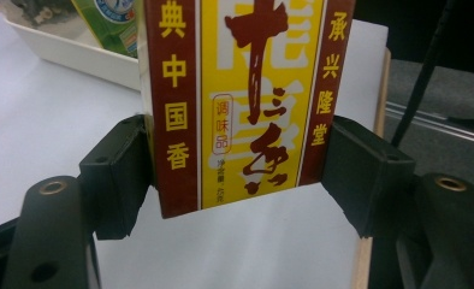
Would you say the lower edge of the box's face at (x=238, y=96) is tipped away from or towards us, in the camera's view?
Away.
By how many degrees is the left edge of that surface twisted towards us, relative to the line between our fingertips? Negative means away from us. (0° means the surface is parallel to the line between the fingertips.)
20
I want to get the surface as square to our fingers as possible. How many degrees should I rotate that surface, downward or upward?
Turn it 4 degrees up.
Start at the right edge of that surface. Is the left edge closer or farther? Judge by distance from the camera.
Closer.
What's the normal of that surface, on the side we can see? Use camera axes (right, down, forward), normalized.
(0.40, 0.35, -0.84)
